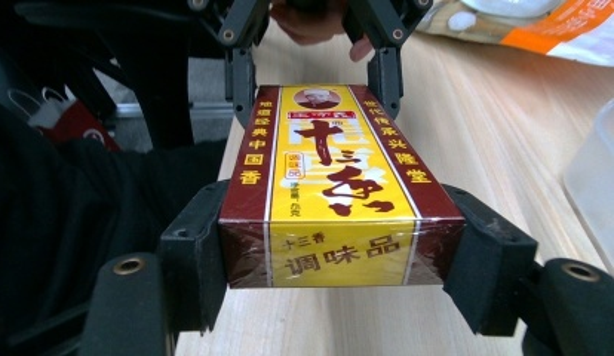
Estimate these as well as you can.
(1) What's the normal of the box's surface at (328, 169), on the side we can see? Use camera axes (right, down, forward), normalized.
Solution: [0.02, -0.81, -0.59]
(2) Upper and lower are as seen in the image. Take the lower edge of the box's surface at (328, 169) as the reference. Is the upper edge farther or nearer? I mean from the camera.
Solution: farther
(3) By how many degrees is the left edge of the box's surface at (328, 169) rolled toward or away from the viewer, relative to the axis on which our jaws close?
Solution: 0°
